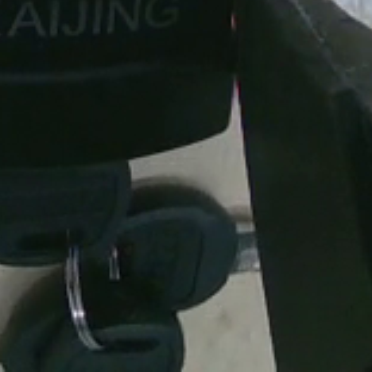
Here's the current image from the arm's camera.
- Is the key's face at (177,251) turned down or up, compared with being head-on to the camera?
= Down
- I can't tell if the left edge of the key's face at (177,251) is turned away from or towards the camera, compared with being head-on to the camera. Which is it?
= Towards
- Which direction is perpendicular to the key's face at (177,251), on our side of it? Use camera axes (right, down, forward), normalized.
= (0.39, 0.49, -0.78)
